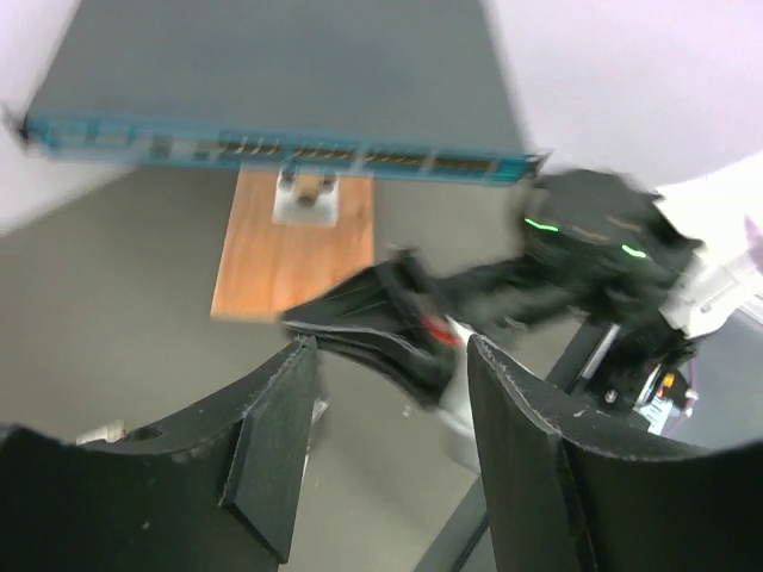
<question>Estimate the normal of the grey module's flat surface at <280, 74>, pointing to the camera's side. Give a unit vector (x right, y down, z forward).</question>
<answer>(0.15, -0.48, -0.87)</answer>
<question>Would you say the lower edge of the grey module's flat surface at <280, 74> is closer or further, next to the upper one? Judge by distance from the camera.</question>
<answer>Closer.</answer>
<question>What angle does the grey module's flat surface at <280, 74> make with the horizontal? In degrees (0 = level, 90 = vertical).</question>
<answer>4°.</answer>
